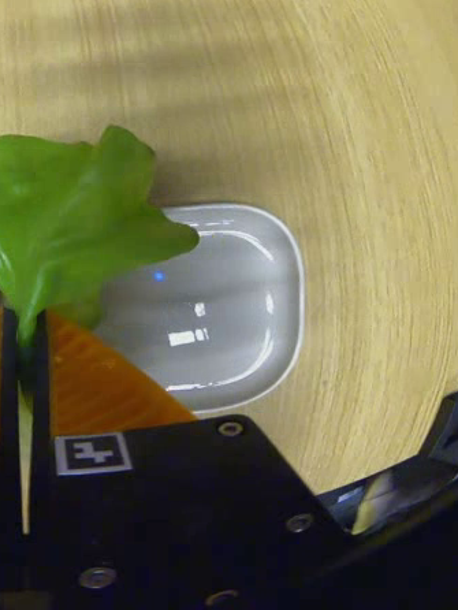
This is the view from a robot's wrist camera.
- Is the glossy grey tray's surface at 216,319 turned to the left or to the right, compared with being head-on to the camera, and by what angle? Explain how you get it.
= Normal (right, down, forward): x=0.19, y=0.15, z=-0.97
Result: to the right by 9 degrees
